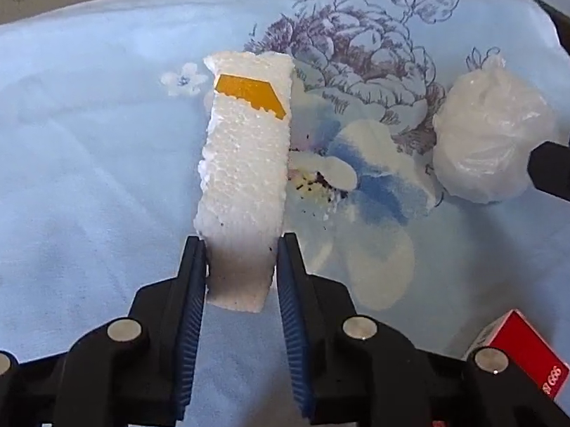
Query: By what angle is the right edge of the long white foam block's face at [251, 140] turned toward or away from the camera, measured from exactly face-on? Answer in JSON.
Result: {"direction": "away", "degrees": 12}
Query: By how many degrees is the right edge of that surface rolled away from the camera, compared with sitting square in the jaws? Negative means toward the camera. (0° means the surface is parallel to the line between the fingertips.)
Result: 8
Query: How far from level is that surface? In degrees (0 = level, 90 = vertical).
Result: 5 degrees
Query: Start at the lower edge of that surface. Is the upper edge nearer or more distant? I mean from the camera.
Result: more distant
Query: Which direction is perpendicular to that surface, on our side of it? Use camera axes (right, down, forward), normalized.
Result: (0.23, -0.48, -0.85)
